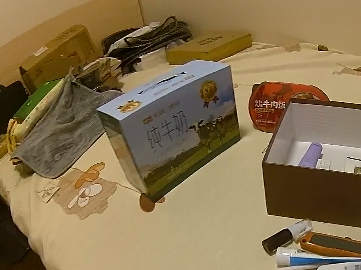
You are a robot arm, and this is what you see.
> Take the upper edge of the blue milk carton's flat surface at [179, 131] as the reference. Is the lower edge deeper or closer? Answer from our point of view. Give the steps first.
Normal (right, down, forward): (0.58, 0.25, -0.78)
Result: deeper
